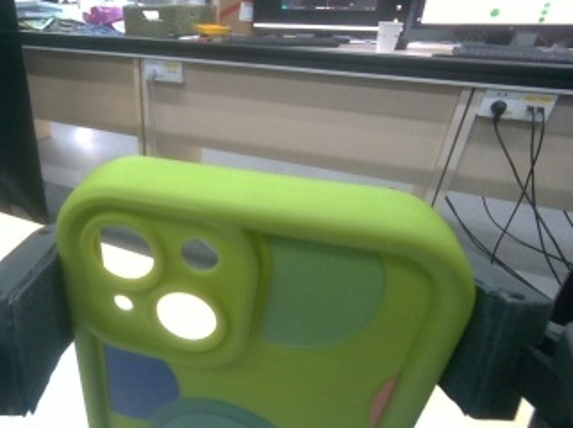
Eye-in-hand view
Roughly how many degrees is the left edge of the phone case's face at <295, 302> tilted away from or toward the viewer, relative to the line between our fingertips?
13 degrees away from the viewer
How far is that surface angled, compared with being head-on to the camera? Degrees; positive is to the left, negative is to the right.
0
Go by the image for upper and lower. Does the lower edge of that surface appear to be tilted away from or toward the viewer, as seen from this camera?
Away from the viewer
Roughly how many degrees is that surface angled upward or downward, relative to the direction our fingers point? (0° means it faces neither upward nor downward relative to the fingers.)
5 degrees downward
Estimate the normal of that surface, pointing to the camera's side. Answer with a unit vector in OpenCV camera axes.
(0.00, 0.38, -0.92)
